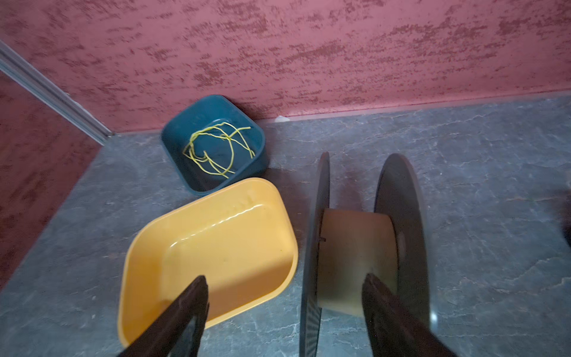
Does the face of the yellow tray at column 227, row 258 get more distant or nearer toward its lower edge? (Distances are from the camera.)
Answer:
Nearer
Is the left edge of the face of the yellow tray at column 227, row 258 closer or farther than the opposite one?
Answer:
Farther
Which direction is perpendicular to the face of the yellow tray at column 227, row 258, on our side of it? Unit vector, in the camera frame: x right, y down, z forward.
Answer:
x=-0.20, y=-0.51, z=-0.84
